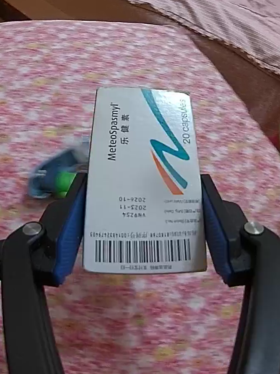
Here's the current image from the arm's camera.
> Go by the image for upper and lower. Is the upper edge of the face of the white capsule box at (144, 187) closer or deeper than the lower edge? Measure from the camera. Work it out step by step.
Normal (right, down, forward): (0.12, -0.30, -0.95)
Result: Deeper
